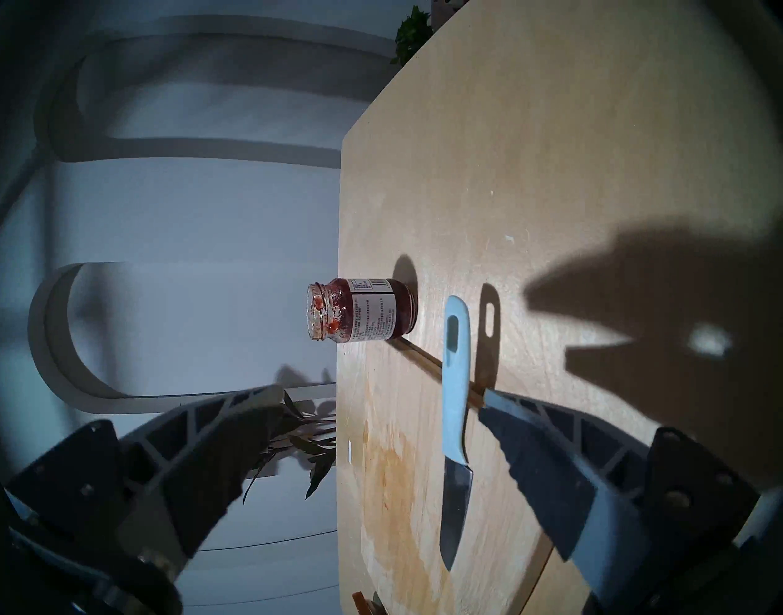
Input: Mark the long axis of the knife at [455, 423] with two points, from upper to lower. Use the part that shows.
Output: [454, 295] and [450, 570]
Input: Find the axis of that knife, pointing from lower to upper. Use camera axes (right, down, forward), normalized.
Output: x=-0.04, y=-0.99, z=-0.12
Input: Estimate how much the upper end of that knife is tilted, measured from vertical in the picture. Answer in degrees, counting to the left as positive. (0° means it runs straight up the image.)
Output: -1
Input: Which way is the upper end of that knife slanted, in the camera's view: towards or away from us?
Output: towards
